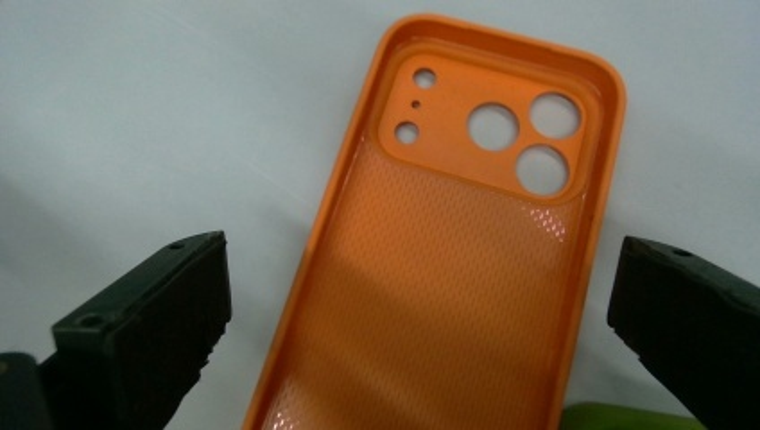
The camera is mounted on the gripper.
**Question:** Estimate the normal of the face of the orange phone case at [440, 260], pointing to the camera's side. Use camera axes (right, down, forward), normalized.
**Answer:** x=-0.06, y=-0.22, z=-0.97

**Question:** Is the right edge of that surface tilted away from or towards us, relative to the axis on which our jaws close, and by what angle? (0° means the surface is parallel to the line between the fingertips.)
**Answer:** 4° towards us

